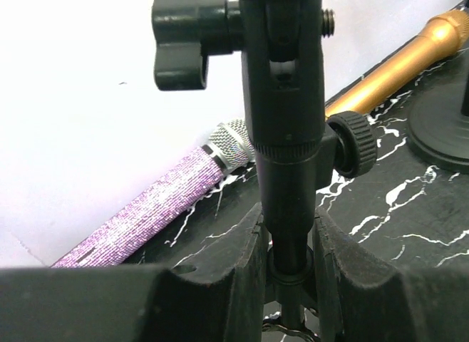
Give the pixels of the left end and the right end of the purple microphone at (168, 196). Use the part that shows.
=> (67, 281) and (249, 128)
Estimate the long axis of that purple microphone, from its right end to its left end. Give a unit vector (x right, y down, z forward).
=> (-0.74, 0.66, -0.14)
